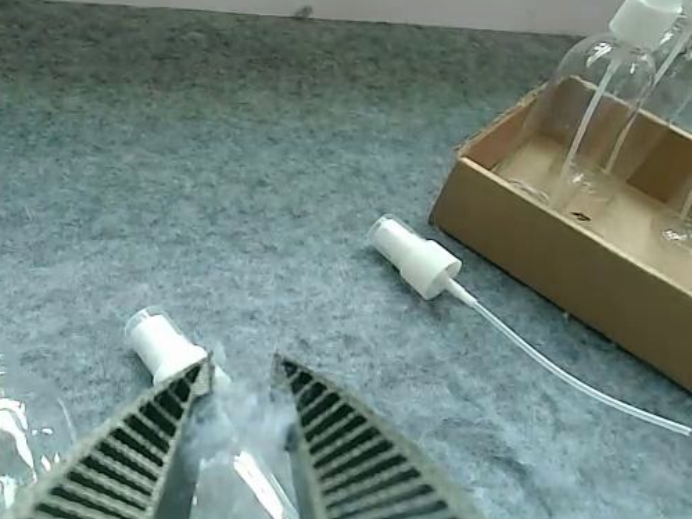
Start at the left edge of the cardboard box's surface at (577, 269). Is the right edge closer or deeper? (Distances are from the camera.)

closer

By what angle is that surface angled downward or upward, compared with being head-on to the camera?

down by 28°

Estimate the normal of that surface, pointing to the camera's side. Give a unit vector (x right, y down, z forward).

(-0.55, 0.44, -0.71)

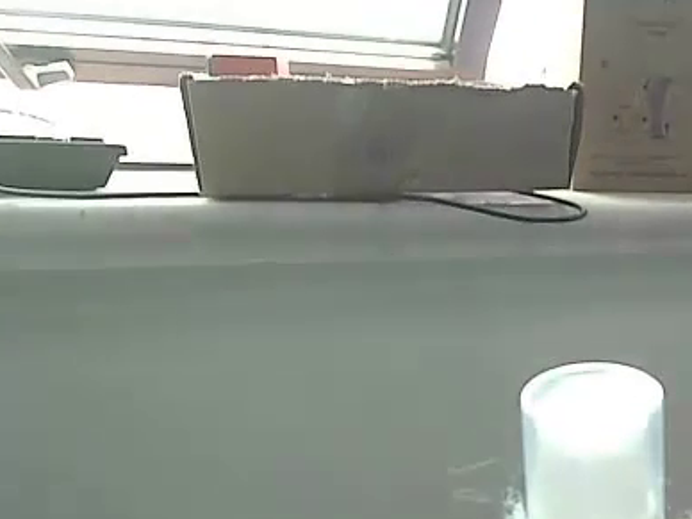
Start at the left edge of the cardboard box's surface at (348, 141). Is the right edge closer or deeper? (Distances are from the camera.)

deeper

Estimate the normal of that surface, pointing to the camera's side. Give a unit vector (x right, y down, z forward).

(0.14, 0.51, -0.85)

